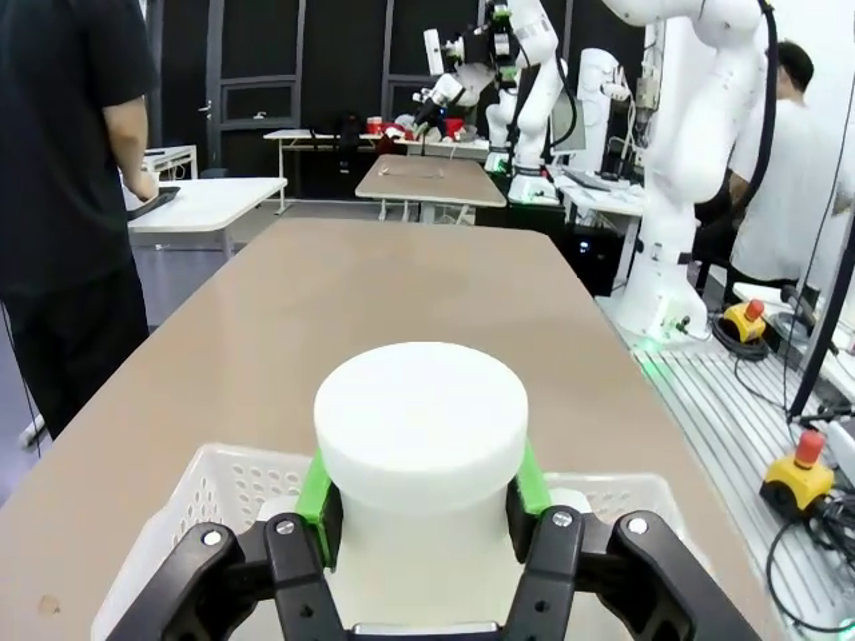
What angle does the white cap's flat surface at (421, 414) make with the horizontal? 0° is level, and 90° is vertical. 6°.
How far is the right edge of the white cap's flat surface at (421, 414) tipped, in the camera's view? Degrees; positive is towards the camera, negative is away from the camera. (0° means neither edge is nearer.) 3
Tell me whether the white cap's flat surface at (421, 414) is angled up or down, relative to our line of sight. Up.
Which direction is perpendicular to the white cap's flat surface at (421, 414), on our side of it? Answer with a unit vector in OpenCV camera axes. x=-0.02, y=-0.87, z=-0.49
